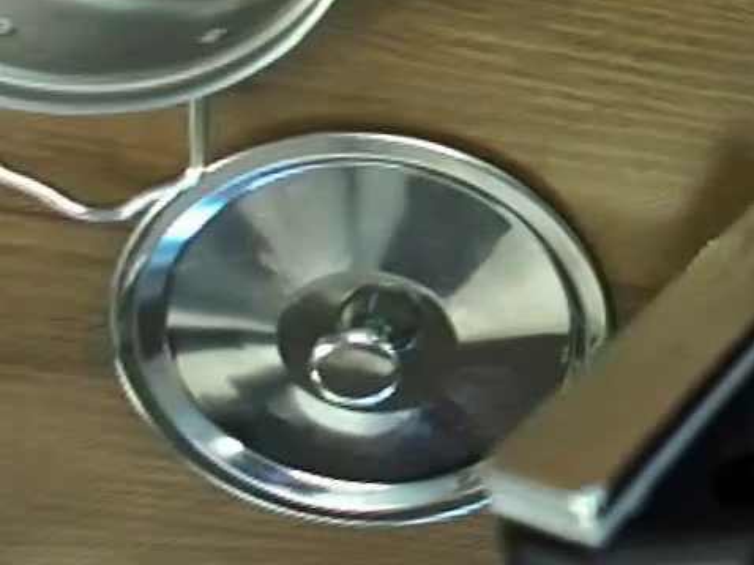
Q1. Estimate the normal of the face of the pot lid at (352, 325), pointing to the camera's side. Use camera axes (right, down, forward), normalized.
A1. x=-0.28, y=0.55, z=-0.79

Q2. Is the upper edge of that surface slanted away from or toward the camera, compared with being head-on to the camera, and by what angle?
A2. Toward by 37 degrees.

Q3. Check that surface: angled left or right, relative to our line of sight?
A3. Left.

